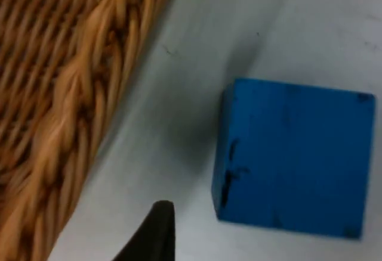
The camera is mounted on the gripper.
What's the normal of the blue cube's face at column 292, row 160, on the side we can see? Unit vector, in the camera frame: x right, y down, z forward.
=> (-0.01, -0.06, -1.00)
